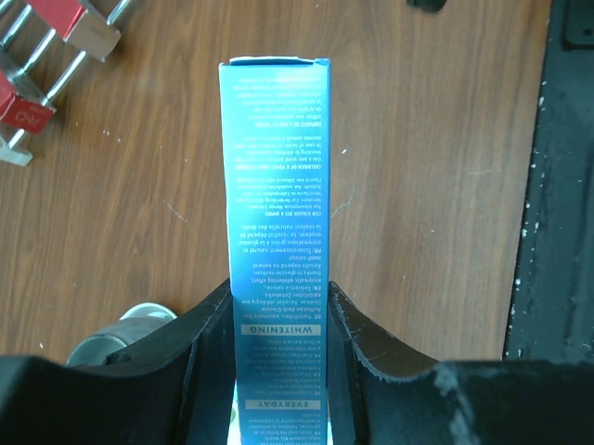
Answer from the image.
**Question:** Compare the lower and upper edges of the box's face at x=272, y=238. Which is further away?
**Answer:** The lower edge.

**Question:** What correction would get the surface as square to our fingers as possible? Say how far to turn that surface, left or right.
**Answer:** Turn it 2 degrees right.

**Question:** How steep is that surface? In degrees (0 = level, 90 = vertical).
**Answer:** 23 degrees.

